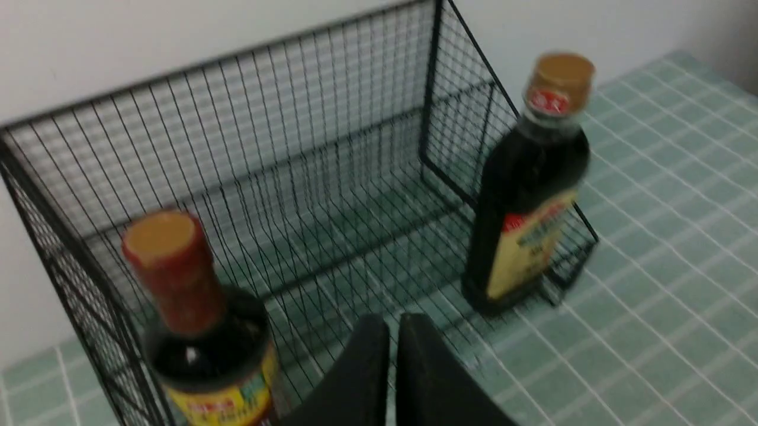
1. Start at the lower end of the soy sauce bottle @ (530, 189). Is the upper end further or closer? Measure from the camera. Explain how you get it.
Ends: upper (570, 53); lower (493, 317)
Axis, lower to upper (right, down, forward): (-0.01, -0.67, -0.74)
Result: closer
